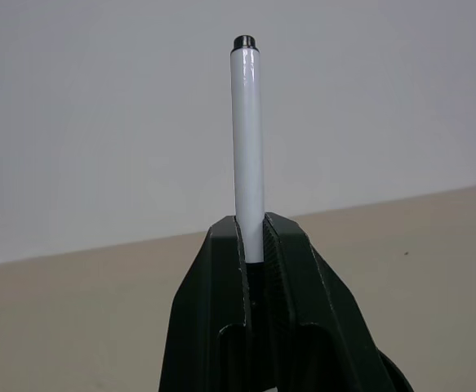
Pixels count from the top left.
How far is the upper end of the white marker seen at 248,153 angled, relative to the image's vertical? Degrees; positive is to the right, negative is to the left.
-2
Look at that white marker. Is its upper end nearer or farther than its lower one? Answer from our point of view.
Farther
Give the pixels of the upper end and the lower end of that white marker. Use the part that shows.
244,36 and 251,262
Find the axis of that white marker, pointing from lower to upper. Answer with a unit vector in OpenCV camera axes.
[-0.03, -0.99, 0.12]
